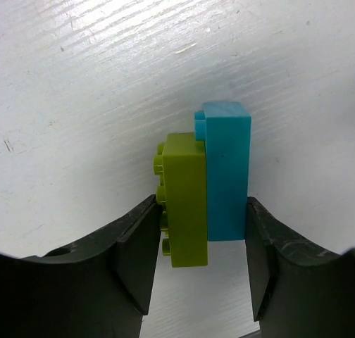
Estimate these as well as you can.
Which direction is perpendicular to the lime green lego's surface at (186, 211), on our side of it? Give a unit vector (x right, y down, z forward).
(-0.04, 0.39, -0.92)

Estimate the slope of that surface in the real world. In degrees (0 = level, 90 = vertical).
1°

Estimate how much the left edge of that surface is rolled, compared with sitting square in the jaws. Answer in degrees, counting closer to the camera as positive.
5

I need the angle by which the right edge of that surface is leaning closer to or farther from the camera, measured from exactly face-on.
0°

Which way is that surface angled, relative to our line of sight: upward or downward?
downward

